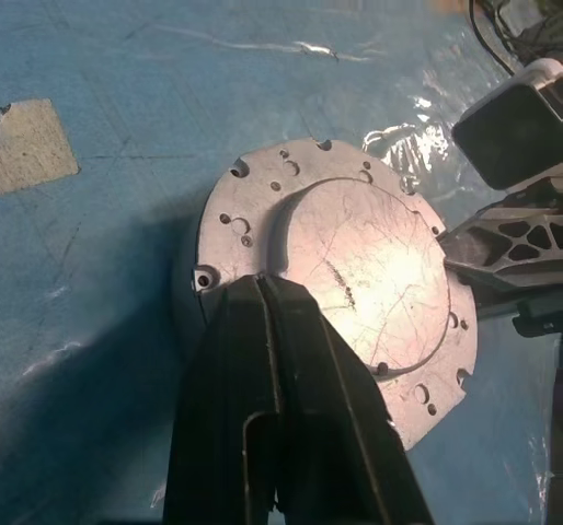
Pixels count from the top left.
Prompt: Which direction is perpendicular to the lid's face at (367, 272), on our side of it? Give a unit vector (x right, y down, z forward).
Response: x=0.55, y=-0.33, z=-0.77

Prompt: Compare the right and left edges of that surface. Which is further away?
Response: The right edge

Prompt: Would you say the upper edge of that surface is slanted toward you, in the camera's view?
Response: Nope

